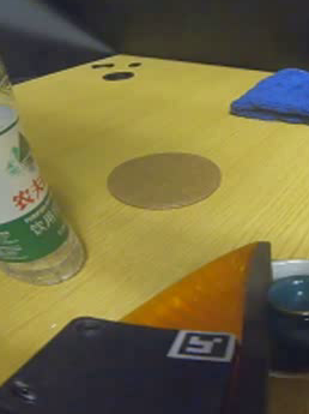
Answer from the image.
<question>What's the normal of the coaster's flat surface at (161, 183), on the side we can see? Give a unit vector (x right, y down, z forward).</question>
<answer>x=-0.16, y=-0.77, z=-0.62</answer>
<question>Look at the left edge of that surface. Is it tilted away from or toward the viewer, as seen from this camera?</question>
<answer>Away from the viewer.</answer>
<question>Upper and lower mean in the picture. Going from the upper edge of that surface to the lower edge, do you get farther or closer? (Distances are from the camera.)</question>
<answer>Closer.</answer>
